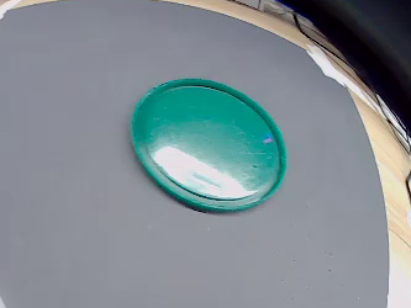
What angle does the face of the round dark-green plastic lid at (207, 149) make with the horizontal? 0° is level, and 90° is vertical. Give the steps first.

Normal (right, down, forward): [0.16, -0.44, -0.89]
Up: [0.15, -0.44, -0.88]
Result: 1 degree

